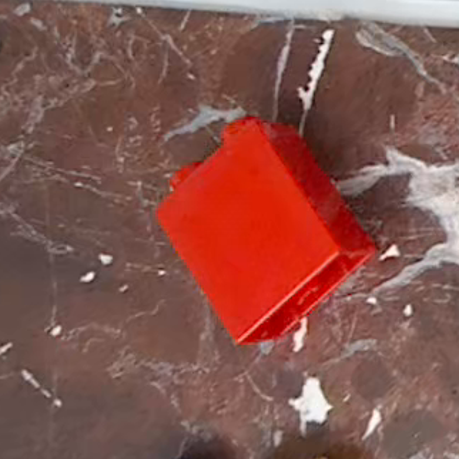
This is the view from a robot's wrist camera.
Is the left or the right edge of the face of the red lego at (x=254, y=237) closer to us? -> the right edge
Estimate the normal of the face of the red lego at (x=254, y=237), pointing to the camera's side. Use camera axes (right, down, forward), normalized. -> x=-0.61, y=-0.02, z=-0.79
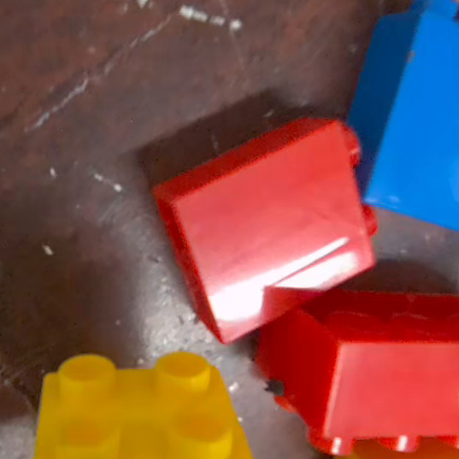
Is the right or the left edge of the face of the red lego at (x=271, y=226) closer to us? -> the left edge
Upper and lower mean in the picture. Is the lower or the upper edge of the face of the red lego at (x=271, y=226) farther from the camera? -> the lower edge
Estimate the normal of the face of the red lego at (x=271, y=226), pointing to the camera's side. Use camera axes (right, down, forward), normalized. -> x=0.37, y=0.23, z=-0.90
